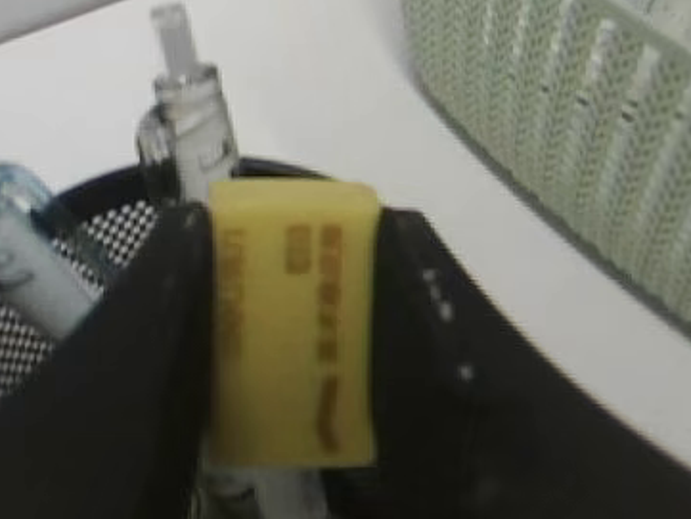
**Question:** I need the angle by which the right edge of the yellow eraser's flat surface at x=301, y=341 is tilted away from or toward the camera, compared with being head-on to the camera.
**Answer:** away by 3°

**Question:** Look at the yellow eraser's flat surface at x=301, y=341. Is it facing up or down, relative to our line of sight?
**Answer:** down

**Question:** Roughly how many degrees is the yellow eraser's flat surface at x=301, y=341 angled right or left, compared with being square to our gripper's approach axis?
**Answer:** right by 1°

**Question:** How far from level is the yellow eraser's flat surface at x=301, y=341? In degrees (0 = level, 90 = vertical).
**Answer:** 56°

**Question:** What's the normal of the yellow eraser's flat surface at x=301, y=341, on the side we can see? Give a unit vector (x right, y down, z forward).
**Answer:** x=0.09, y=0.34, z=-0.94

